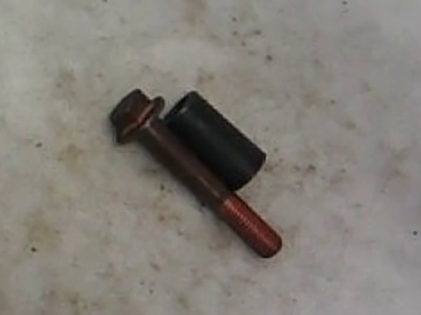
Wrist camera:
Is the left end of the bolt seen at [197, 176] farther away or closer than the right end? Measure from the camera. Closer
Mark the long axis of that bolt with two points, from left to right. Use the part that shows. [120, 102] and [276, 252]
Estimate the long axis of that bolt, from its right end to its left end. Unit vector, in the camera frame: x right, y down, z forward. (-0.67, -0.66, -0.33)
